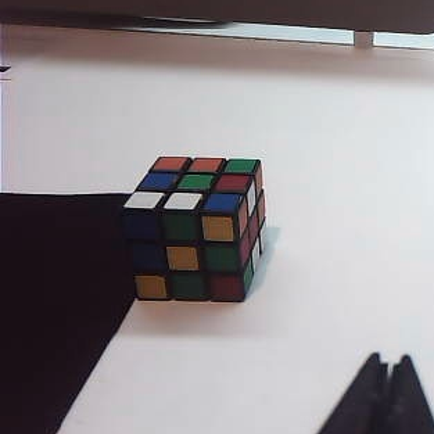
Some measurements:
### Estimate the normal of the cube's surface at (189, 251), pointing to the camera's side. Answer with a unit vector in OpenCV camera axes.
[-0.24, 0.54, -0.81]

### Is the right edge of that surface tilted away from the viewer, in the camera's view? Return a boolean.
false

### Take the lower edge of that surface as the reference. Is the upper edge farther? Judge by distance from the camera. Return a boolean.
false

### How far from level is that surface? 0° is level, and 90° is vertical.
89°

